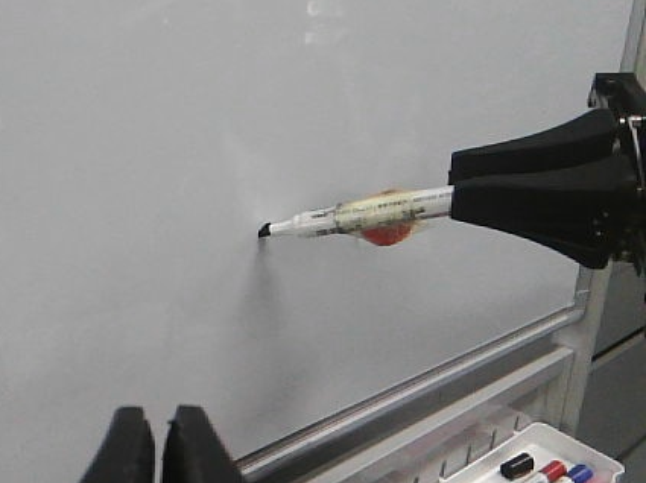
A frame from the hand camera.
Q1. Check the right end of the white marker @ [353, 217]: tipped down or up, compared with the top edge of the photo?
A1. up

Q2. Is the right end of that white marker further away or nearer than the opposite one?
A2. nearer

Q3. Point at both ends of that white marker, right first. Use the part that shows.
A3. [454, 200] and [258, 234]

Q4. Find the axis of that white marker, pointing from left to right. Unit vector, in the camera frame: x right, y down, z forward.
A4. [0.85, -0.13, -0.50]

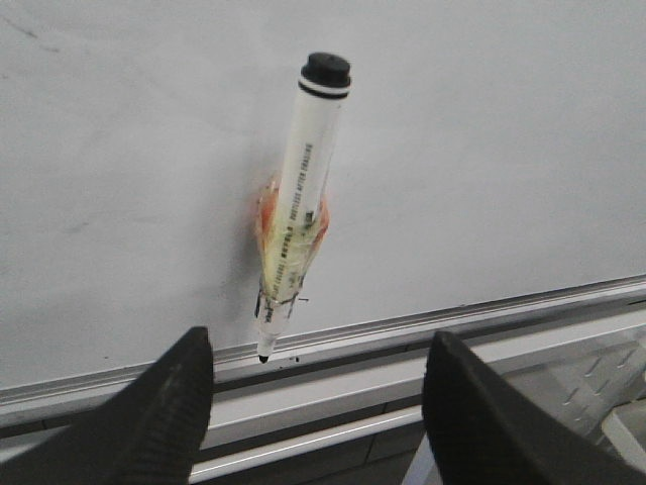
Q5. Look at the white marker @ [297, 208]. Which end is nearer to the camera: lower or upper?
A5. upper

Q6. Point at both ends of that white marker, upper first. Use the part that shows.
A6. [329, 54] and [264, 361]

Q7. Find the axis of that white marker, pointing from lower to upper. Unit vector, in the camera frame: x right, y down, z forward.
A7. [0.20, -0.74, -0.64]

